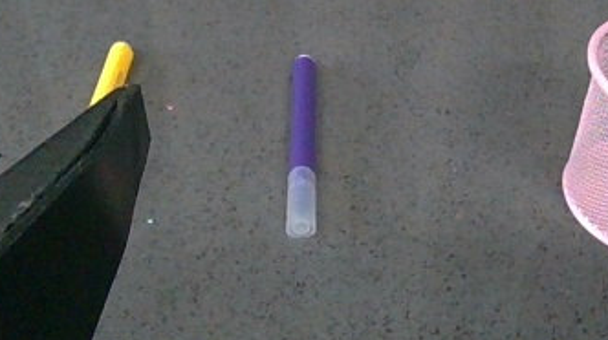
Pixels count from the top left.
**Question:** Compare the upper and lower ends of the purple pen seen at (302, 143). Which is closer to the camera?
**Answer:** lower

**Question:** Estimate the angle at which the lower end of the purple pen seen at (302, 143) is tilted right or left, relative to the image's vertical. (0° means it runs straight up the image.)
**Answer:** left by 1 deg

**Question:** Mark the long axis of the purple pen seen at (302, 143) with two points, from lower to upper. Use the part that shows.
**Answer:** (301, 236) and (303, 55)

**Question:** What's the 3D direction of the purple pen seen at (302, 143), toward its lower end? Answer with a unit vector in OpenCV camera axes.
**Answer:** x=0.00, y=0.73, z=-0.68

